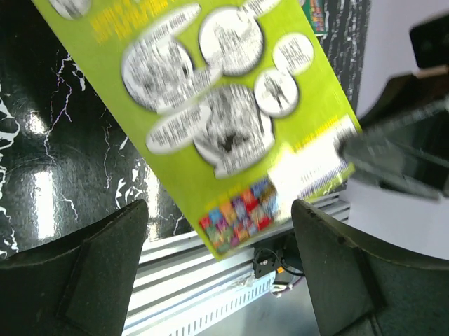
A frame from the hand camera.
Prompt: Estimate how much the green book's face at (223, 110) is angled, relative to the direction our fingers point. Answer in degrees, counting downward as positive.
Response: -42

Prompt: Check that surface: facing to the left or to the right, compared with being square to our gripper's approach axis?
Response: right

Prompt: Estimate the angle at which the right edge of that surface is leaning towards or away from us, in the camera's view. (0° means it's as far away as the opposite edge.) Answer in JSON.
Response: {"direction": "away", "degrees": 13}

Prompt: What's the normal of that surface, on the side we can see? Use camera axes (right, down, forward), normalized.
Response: x=0.24, y=0.12, z=-0.96

